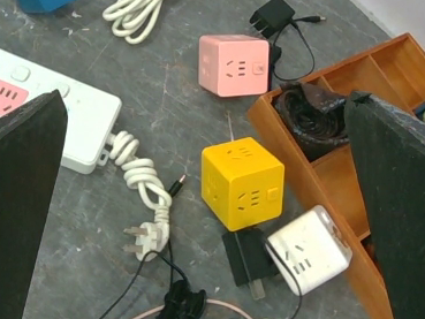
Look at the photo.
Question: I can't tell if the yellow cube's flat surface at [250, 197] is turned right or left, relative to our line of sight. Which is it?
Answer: right

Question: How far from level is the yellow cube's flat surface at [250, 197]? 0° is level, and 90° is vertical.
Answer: 52°

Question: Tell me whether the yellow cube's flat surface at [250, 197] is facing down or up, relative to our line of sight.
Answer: down

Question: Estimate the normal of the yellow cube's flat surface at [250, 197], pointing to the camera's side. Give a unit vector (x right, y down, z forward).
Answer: x=0.43, y=0.51, z=-0.75

